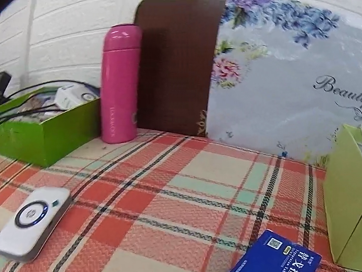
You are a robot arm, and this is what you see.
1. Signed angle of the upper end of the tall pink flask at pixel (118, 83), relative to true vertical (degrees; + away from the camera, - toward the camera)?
5
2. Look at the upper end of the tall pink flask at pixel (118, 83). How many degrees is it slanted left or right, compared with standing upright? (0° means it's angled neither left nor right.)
0 degrees
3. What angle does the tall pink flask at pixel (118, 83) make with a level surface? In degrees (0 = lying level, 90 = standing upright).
85 degrees
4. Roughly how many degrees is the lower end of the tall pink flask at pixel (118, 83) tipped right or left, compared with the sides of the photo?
3 degrees left
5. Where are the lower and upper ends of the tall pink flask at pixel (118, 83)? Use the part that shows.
(119, 142) and (124, 24)
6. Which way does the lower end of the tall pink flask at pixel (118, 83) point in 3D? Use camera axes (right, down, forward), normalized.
(-0.02, 0.95, 0.30)
